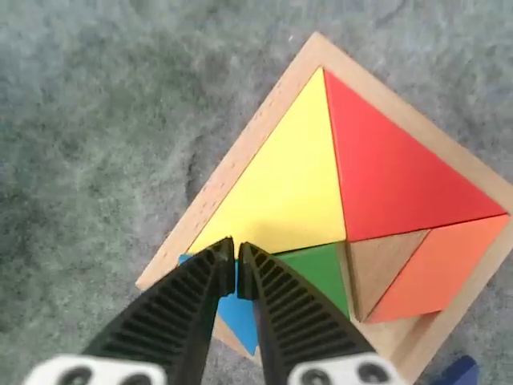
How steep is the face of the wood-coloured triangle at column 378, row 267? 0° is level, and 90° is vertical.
0°
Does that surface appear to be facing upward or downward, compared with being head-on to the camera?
down
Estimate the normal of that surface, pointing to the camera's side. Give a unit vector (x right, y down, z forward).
(0.07, 0.11, -0.99)
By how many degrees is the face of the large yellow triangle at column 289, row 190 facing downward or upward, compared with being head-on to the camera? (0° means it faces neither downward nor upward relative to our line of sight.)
down by 5°
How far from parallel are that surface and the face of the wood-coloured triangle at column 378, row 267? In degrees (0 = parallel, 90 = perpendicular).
1°
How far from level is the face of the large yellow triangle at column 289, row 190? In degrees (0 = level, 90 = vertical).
1°
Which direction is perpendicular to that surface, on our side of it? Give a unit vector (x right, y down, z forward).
(0.06, 0.09, -0.99)
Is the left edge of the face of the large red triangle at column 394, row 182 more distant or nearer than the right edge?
nearer
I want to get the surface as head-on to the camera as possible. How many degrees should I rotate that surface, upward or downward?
turn it up by 5°
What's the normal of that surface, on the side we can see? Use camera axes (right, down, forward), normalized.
(0.09, 0.10, -0.99)
